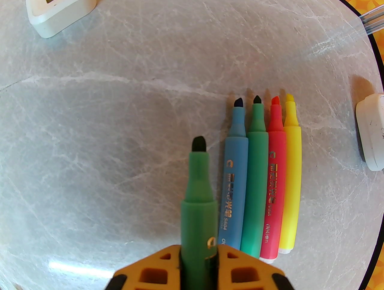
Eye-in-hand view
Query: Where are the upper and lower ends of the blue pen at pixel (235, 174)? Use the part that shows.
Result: (237, 98) and (228, 248)
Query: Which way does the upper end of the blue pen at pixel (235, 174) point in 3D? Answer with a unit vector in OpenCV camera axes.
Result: [0.06, -0.99, 0.10]
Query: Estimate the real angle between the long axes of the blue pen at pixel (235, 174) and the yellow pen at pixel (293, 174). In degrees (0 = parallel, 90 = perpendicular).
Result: 2°
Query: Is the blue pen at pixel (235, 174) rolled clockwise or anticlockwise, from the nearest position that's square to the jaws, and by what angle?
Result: clockwise by 4°
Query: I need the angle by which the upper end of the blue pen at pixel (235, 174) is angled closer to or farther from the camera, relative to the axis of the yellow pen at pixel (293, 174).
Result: 0°
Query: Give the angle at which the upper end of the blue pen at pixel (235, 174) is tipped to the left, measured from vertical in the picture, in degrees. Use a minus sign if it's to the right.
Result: -3
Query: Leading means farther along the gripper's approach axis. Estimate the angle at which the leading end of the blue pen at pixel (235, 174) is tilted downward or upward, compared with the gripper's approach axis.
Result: upward by 58°
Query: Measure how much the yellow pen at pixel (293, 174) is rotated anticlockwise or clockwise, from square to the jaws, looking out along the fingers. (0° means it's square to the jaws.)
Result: clockwise by 3°
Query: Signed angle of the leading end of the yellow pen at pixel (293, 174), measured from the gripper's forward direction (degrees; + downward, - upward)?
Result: -57
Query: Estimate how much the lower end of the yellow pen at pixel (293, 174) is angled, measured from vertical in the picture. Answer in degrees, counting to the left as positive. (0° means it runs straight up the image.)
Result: 2
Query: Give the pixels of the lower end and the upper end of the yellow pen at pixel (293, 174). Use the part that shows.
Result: (285, 253) and (290, 93)
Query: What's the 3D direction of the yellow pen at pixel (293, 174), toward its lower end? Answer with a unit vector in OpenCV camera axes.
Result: [-0.03, 0.99, -0.11]
